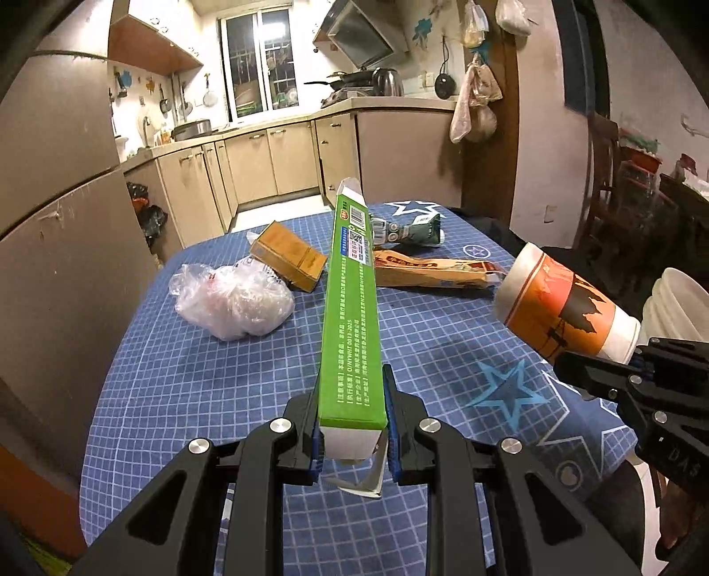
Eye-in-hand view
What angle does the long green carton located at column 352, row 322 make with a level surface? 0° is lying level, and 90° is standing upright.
10 degrees.
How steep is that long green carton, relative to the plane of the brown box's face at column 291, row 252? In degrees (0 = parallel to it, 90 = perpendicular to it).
1 degree.
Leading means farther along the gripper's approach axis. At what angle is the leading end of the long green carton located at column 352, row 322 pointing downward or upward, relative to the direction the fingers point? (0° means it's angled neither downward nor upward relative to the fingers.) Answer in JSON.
{"direction": "up", "degrees": 33}
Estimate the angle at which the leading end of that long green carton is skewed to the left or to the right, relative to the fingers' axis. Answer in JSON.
{"direction": "right", "degrees": 1}
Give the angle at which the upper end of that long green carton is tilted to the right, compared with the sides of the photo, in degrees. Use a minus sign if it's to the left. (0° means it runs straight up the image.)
1
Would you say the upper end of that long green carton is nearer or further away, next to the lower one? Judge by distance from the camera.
Further away.
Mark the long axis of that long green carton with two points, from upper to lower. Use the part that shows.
column 353, row 182 and column 350, row 462
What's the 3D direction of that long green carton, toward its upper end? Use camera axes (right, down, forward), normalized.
[0.00, -0.72, 0.69]
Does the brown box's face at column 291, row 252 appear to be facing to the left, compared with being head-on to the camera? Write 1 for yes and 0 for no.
0
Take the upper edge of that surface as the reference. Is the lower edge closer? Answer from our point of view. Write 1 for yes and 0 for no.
1
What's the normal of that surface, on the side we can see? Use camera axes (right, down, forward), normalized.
[0.60, -0.54, -0.59]
